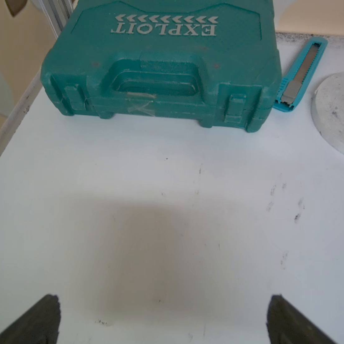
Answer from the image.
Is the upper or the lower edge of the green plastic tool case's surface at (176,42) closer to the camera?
the lower edge
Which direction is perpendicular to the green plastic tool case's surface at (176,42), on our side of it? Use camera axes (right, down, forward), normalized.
(-0.01, -0.50, -0.86)
